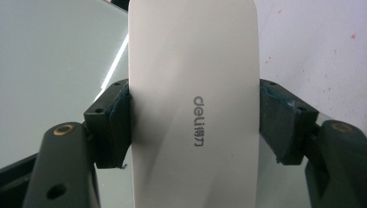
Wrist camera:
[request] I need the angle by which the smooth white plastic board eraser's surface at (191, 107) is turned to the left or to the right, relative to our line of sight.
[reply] 4° to the right
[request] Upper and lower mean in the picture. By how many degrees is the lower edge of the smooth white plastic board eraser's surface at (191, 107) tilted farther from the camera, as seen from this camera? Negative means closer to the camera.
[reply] 4
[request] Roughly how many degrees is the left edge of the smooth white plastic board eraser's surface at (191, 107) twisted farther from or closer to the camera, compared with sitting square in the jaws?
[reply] 2° closer to the camera
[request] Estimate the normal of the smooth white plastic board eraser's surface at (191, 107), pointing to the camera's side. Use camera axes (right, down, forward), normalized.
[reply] (0.03, 0.05, -1.00)
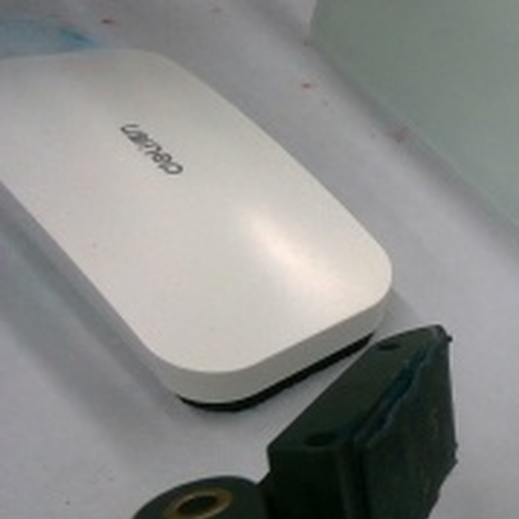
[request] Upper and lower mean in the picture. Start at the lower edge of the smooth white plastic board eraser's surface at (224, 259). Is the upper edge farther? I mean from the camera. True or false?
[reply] True
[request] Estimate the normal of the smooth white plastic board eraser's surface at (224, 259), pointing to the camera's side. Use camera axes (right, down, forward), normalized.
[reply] (0.03, -0.64, -0.77)
